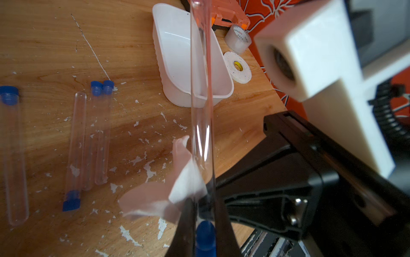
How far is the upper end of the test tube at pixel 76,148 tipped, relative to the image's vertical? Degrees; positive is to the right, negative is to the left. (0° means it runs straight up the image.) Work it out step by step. Ends: upper 81,91; lower 71,210
Result: 5
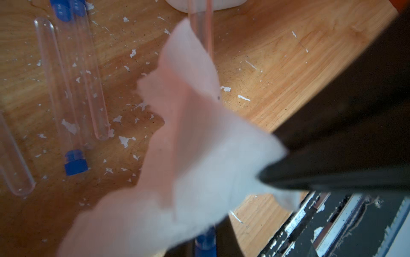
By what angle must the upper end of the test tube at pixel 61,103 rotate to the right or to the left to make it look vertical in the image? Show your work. Ends: upper 41,17; lower 78,173
Result: Turn it to the right by 13 degrees
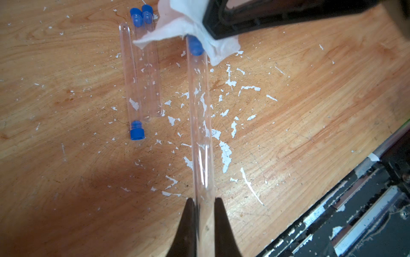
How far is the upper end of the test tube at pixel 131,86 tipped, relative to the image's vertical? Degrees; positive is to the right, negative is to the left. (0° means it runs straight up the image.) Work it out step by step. Ends: upper 122,22; lower 138,139
Result: -8
